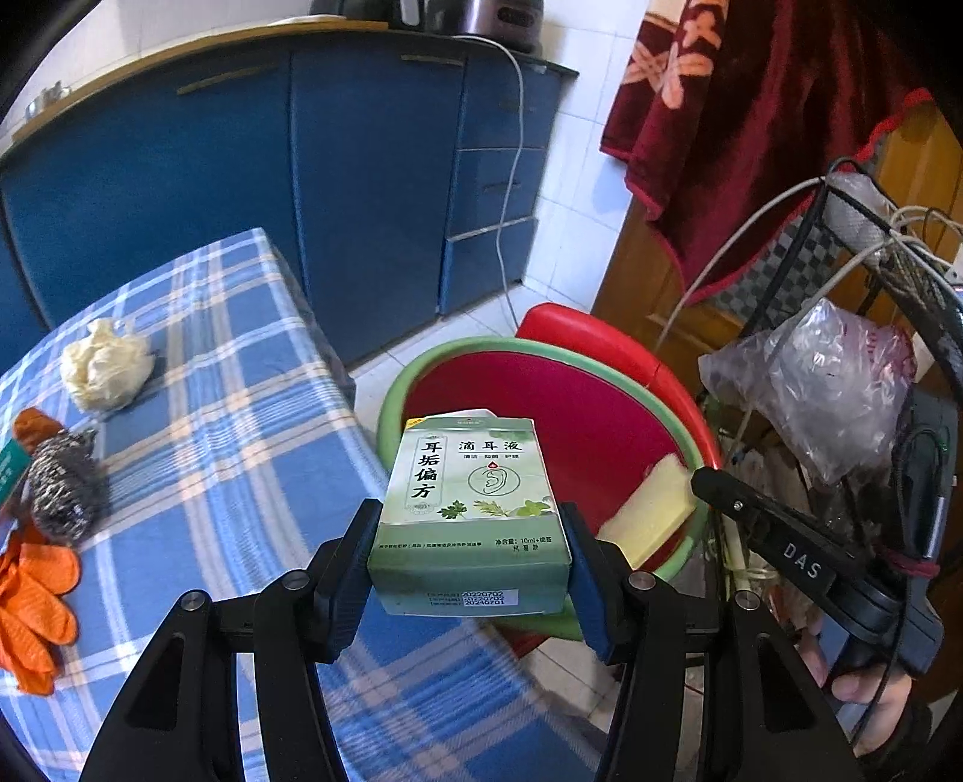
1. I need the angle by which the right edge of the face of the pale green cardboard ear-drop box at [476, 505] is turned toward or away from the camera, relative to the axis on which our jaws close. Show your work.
Normal (right, down, forward): (-0.03, -0.88, -0.47)
Line between the fingertips: (1.00, 0.01, 0.04)
Result: 3 degrees toward
